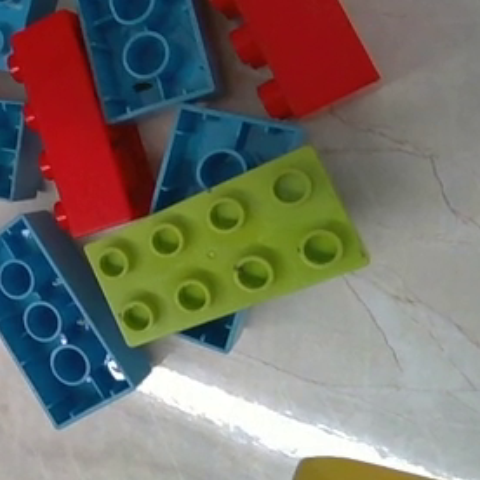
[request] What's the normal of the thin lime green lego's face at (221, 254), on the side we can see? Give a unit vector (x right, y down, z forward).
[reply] x=-0.16, y=0.10, z=-0.98
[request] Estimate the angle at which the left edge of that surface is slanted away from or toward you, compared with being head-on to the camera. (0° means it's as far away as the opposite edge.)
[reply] Away by 11°.
